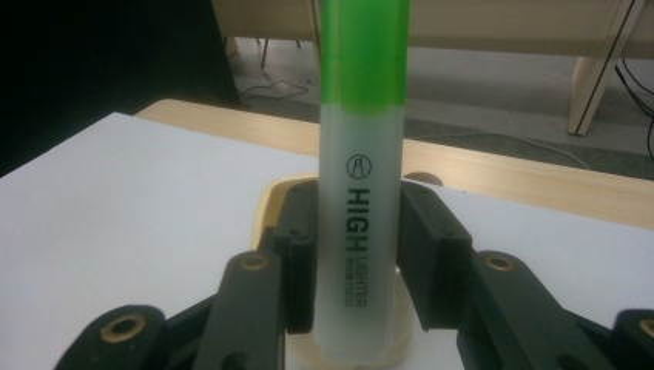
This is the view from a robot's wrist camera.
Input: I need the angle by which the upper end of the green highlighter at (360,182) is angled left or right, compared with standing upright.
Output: 8 deg right
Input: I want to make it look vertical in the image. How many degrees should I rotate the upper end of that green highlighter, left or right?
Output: Turn it 2 deg left
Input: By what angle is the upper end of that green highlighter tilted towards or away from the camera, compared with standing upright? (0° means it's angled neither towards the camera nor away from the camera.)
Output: 32 deg away
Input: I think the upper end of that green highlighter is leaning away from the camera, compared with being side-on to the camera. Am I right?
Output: No
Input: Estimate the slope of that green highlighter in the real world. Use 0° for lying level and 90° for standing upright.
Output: 57 deg
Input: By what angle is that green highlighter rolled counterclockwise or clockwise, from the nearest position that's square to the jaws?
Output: 0 deg
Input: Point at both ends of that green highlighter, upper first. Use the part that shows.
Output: (365,0) and (353,364)
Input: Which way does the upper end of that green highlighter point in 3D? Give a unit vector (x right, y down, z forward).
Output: x=0.01, y=-0.98, z=-0.19
